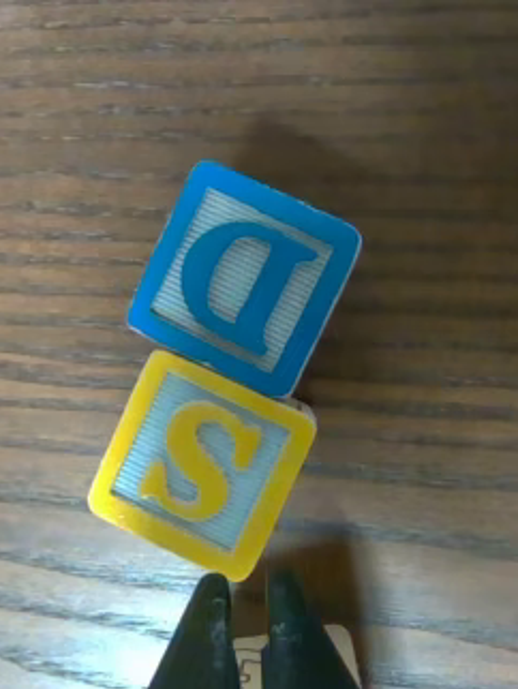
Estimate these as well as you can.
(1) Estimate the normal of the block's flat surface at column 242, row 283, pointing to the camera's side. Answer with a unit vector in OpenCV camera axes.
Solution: x=-0.07, y=-0.04, z=-1.00
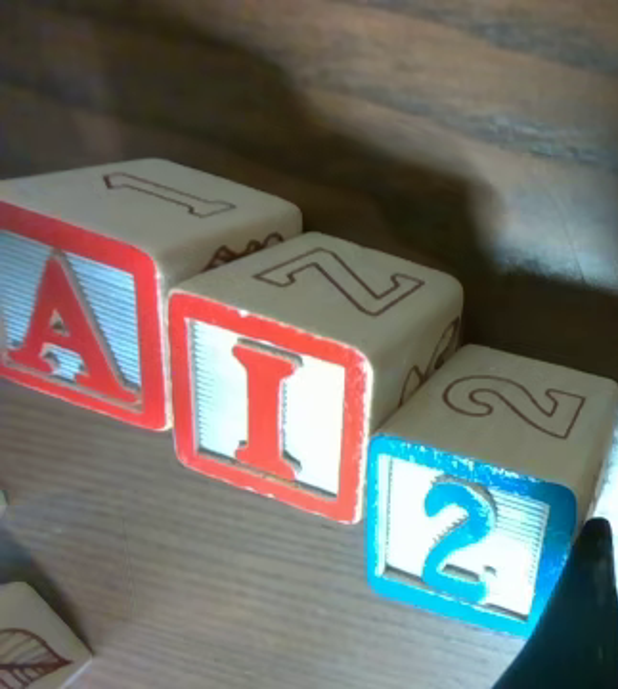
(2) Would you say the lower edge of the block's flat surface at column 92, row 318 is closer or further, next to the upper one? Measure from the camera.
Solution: Further
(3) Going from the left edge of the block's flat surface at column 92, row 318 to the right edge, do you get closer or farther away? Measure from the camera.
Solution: Closer
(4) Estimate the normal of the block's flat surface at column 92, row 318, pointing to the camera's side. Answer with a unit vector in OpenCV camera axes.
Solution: x=-0.57, y=0.36, z=-0.74
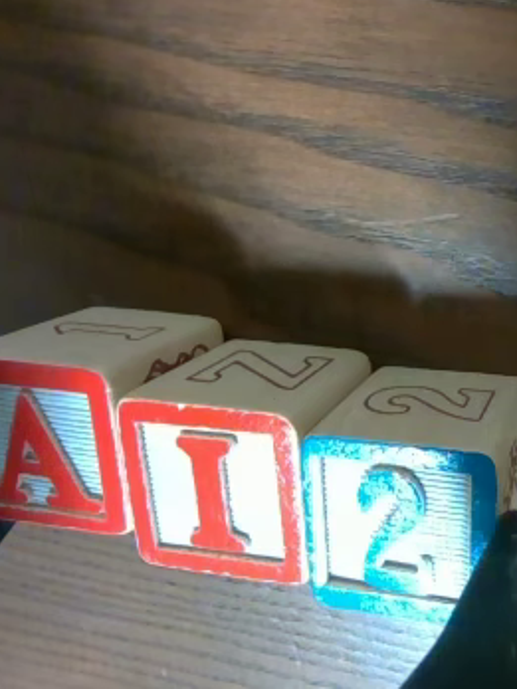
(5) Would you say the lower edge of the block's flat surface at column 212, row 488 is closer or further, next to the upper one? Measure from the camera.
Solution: Further
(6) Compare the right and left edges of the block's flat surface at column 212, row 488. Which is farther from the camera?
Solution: Left
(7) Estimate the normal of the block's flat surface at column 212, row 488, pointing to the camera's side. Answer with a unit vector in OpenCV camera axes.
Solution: x=-0.49, y=0.29, z=-0.82
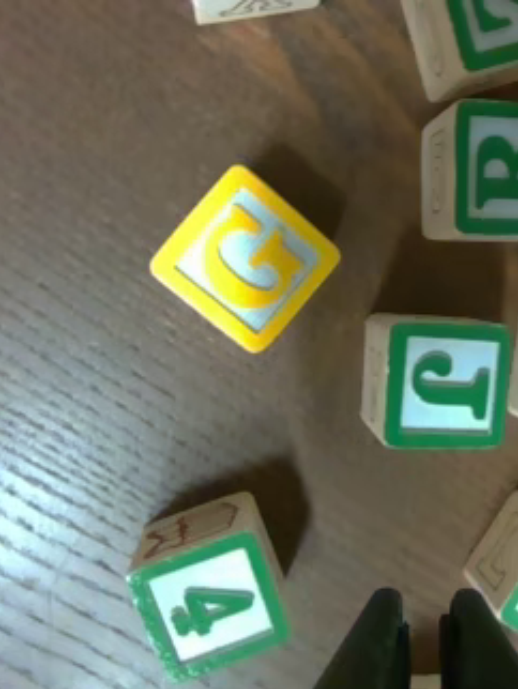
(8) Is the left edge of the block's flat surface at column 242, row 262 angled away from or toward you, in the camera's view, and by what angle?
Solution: 0°
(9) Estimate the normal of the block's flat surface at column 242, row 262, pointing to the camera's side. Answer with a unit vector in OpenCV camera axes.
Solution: x=0.03, y=0.10, z=-0.99
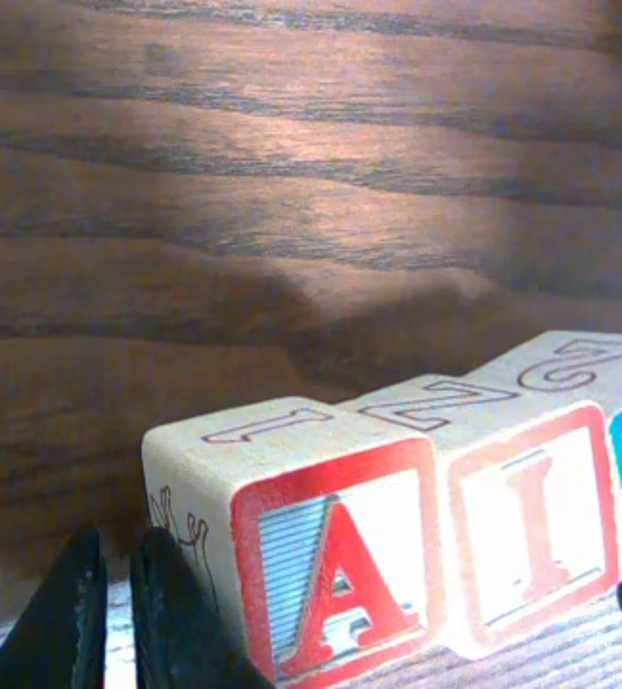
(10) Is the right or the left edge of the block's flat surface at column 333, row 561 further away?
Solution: Right
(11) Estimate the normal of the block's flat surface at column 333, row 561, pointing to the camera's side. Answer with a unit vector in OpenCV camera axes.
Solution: x=0.55, y=0.05, z=-0.83
